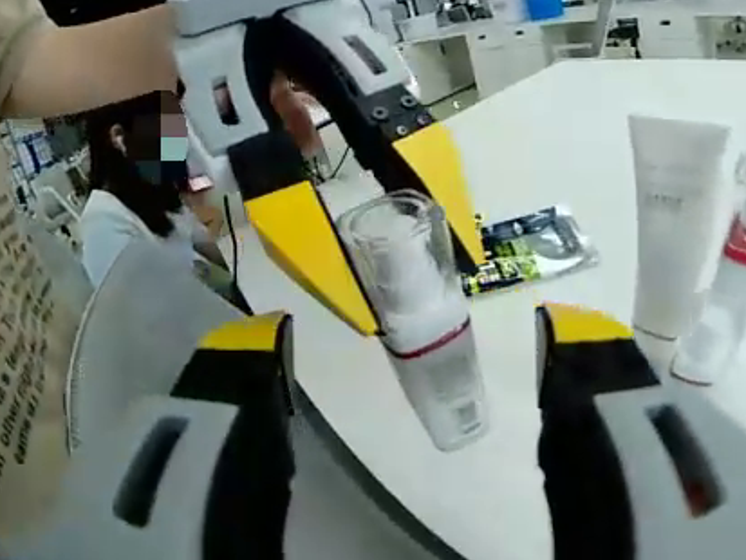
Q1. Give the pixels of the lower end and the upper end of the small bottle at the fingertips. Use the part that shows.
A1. (465,446) and (387,195)

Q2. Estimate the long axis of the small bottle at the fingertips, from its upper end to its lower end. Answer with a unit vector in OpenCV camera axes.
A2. [0.27, 0.79, 0.54]

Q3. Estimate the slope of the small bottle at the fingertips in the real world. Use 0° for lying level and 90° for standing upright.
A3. 86 deg

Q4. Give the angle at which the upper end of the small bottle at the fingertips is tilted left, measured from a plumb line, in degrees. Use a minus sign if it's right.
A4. -3

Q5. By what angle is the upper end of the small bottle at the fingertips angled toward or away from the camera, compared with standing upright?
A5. 3 deg away from the camera

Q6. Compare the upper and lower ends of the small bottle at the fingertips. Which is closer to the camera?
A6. The upper end

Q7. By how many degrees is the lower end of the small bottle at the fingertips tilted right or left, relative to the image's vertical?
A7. 17 deg right

